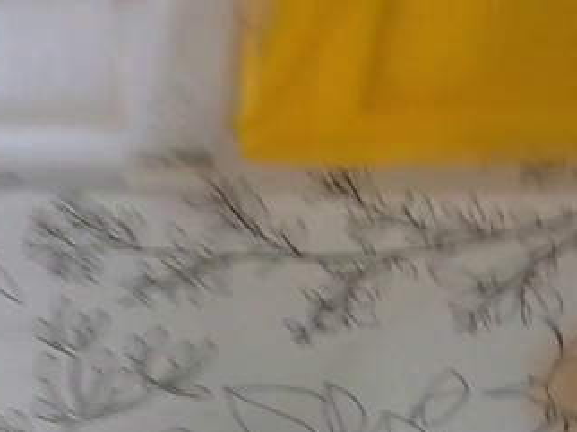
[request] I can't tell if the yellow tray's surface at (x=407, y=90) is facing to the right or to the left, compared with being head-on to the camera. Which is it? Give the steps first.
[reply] Normal (right, down, forward): (0.07, 0.53, -0.85)
Result: Right
